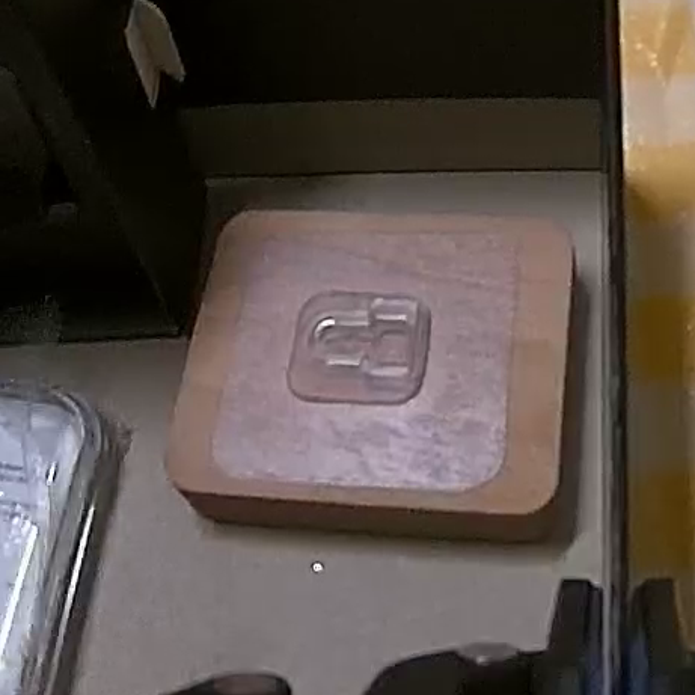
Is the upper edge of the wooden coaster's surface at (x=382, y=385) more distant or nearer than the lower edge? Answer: More distant
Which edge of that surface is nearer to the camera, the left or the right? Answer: The right edge
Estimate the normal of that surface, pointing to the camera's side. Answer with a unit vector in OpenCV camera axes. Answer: x=-0.20, y=-0.44, z=-0.87
